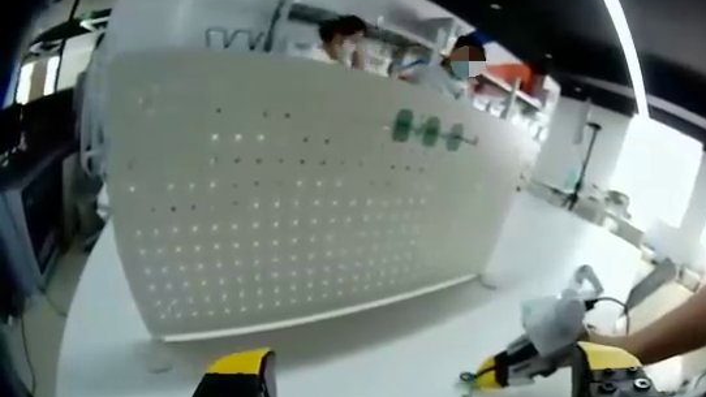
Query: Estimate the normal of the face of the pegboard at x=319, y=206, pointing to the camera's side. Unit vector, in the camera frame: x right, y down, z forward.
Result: x=0.42, y=0.38, z=-0.82
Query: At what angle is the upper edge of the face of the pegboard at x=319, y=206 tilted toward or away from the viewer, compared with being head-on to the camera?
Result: Toward by 25 degrees
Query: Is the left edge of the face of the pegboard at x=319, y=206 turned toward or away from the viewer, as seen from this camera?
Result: Toward
